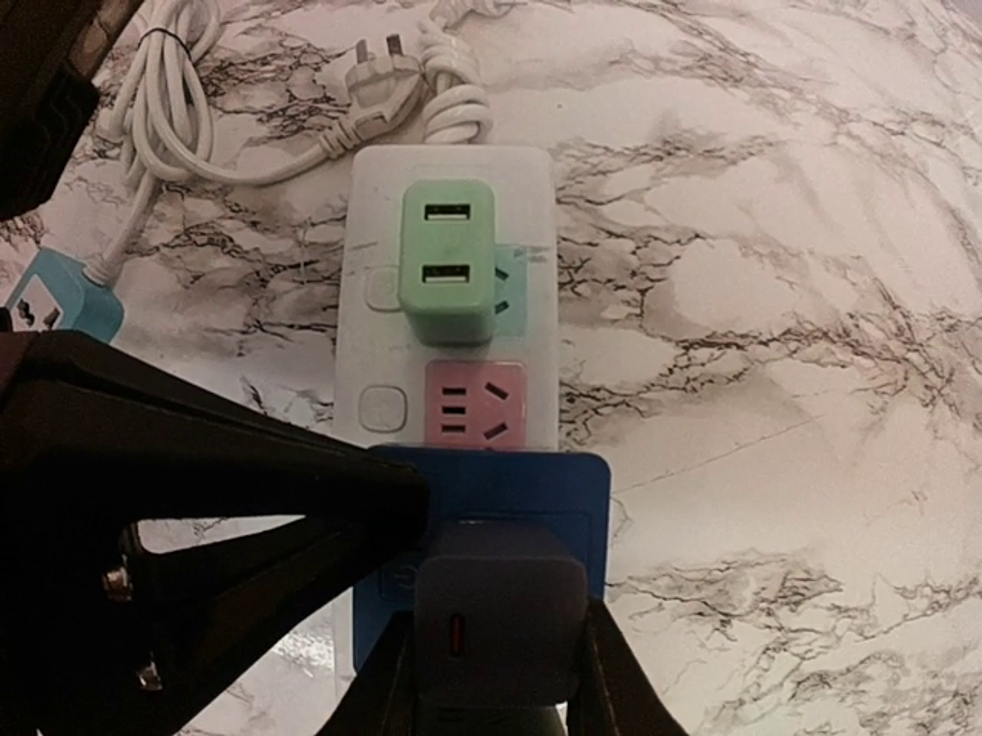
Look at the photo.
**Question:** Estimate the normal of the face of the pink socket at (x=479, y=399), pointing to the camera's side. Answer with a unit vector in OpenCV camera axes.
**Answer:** [0.05, -0.14, -0.99]

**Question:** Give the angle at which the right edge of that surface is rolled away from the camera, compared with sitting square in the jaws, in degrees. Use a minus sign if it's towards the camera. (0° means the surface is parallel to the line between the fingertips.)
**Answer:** 1

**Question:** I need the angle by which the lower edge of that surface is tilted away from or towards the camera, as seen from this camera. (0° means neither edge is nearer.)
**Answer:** 4 deg towards

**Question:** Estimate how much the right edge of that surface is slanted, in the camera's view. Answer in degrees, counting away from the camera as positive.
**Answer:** 1

